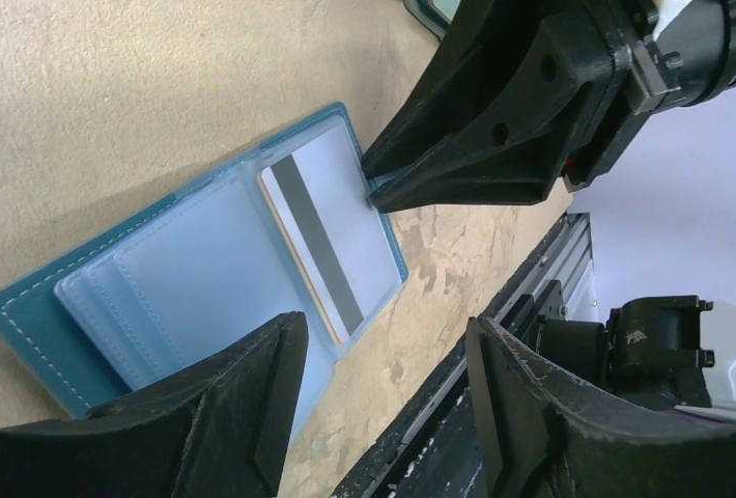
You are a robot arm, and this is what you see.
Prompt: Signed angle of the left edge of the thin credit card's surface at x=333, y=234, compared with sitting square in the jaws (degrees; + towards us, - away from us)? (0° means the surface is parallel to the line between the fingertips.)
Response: 58

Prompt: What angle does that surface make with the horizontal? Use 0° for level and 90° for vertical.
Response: 2°.

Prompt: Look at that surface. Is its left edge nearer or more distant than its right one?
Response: Nearer.

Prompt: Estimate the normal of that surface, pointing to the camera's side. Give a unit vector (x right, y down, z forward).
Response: [0.80, -0.02, -0.59]

